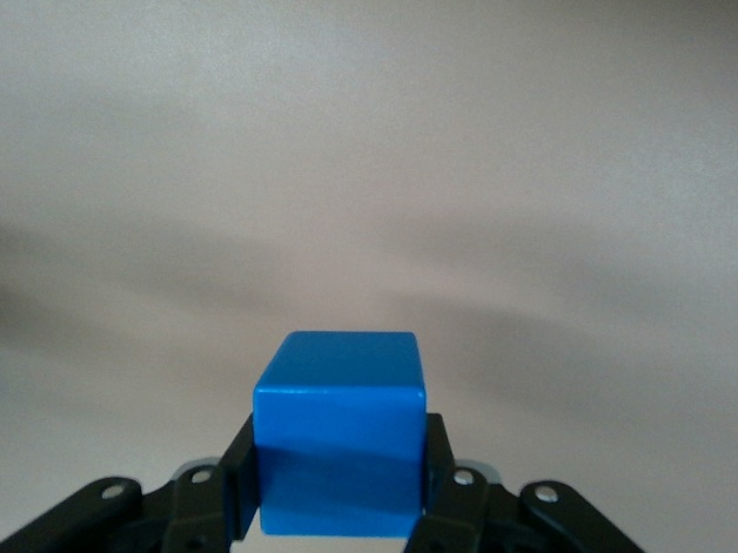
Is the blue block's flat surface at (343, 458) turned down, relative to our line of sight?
yes
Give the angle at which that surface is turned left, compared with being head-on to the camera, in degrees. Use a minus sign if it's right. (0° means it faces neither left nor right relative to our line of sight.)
5
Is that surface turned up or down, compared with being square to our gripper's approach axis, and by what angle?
3° down
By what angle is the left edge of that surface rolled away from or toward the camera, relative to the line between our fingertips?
1° away from the camera
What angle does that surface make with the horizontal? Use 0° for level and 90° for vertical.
7°
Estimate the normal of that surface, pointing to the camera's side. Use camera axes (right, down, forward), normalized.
x=-0.03, y=0.17, z=-0.98
